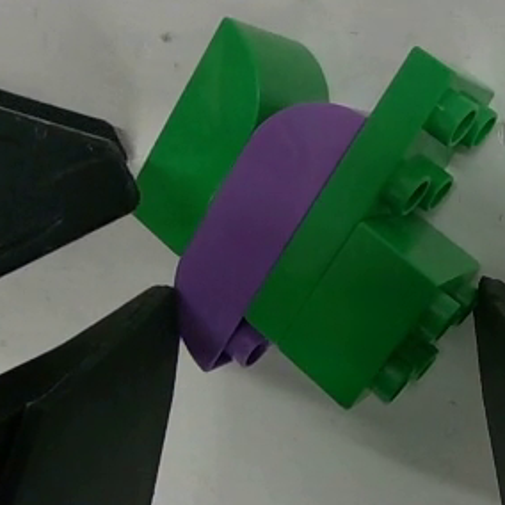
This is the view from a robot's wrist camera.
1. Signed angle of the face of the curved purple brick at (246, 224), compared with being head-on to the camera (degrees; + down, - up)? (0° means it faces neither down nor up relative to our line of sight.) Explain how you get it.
Normal (right, down, forward): (-0.50, 0.12, -0.86)
Result: 6
